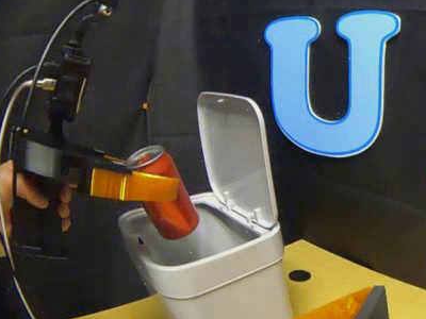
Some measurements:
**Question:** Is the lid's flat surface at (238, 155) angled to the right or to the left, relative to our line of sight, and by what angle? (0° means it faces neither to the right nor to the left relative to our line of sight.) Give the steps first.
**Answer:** Normal (right, down, forward): (-0.89, 0.26, -0.37)
Result: Left by 63°.

